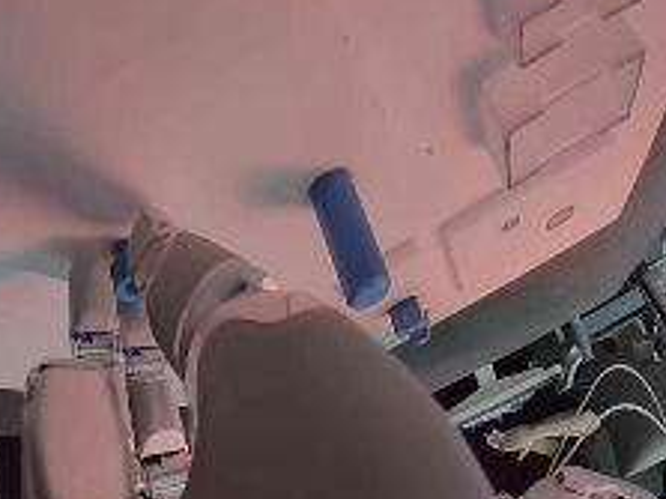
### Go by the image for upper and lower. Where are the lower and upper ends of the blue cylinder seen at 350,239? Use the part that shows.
374,304 and 325,174

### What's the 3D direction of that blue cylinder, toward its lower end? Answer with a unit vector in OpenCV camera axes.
x=0.34, y=0.78, z=-0.52

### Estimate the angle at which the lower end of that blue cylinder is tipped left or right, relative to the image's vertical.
21° right.

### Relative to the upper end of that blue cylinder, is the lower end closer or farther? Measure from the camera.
Closer.

